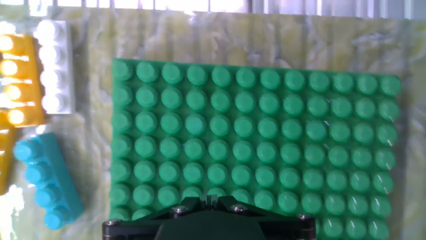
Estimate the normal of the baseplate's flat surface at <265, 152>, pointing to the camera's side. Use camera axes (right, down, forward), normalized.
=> x=0.05, y=0.08, z=-1.00
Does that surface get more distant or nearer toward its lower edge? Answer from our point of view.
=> more distant
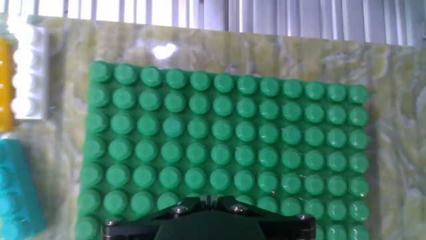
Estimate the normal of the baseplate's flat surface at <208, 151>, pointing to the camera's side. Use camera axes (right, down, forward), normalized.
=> x=0.16, y=-0.10, z=-0.98
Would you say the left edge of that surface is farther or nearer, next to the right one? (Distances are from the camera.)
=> nearer
